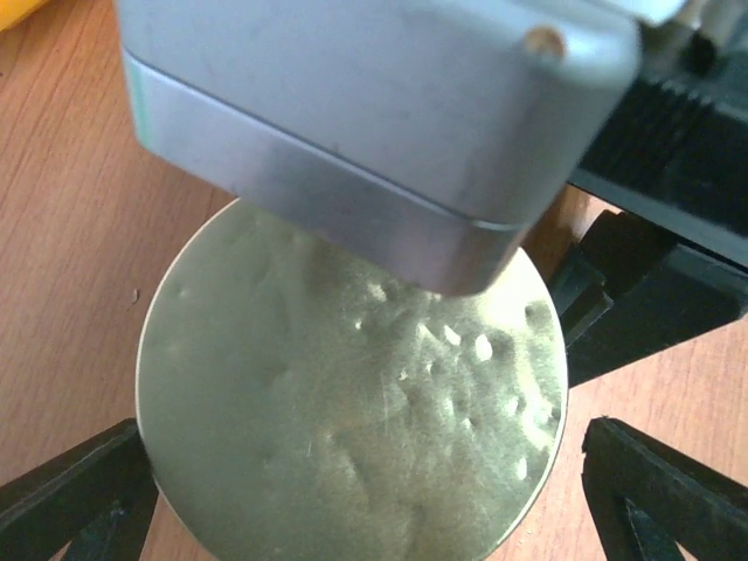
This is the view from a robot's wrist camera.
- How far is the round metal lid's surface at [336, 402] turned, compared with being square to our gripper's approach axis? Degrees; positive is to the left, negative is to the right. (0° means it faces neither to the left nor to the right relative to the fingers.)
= 2
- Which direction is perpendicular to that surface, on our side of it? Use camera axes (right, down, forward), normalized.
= x=-0.02, y=-0.20, z=-0.98
